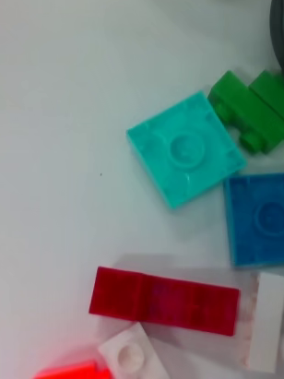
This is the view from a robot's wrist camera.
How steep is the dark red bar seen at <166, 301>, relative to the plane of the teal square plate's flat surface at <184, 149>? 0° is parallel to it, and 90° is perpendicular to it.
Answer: 2°
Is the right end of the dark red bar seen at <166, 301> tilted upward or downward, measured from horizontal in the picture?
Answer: down
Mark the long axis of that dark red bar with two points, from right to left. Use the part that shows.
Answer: <238, 316> and <93, 287>
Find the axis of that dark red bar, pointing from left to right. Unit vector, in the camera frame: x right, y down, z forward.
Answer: x=0.98, y=0.22, z=0.00
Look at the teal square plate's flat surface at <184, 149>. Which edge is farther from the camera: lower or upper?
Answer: upper
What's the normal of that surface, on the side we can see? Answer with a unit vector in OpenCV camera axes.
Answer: x=-0.01, y=-0.11, z=-0.99
